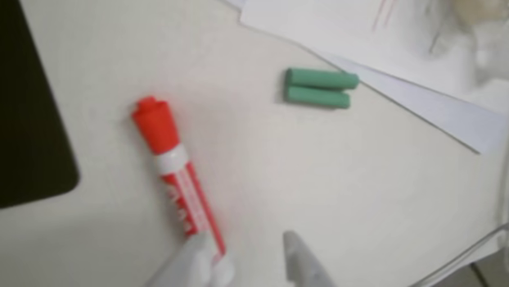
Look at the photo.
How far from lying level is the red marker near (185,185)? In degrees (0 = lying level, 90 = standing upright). 2°
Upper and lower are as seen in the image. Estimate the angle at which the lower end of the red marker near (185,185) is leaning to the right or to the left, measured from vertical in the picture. Right by 28°
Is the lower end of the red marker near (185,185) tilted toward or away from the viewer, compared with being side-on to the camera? Away
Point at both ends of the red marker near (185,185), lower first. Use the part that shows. (234,278) and (140,100)
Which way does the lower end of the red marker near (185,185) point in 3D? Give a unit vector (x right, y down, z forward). [0.34, 0.82, 0.46]
